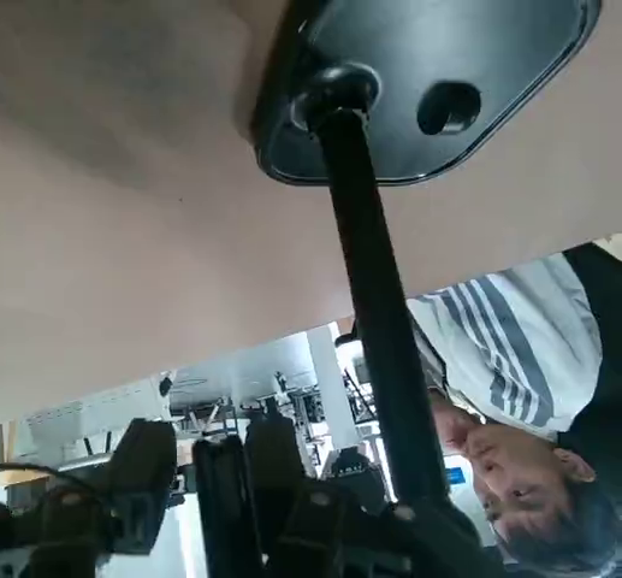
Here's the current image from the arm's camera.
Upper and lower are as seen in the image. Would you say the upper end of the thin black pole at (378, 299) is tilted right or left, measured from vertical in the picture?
left

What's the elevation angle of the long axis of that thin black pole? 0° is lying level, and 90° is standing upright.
86°

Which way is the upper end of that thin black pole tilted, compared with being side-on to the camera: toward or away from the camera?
away

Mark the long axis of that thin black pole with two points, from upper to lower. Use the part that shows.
(335, 110) and (422, 500)

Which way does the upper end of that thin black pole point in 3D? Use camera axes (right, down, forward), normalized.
(-0.17, -0.94, 0.29)

